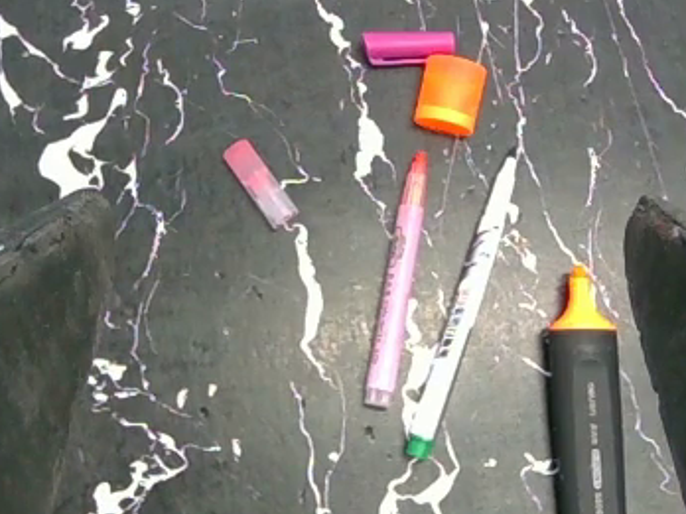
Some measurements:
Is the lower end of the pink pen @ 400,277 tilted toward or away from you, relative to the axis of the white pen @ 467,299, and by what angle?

Away from me by 3 degrees.

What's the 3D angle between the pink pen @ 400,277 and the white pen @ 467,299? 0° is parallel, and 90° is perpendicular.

11 degrees.

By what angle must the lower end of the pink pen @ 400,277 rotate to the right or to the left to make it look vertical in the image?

Turn it to the right by 9 degrees.

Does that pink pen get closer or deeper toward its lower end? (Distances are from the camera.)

Closer.

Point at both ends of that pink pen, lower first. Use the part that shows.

378,408 and 420,152

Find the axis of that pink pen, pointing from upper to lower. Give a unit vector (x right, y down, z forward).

(-0.18, 0.96, -0.21)

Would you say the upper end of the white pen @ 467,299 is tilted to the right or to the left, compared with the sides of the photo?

To the right.

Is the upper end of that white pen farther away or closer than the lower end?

Farther away.

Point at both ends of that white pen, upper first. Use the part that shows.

516,149 and 414,459

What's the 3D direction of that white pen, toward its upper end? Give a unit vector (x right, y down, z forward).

(0.36, -0.90, 0.25)

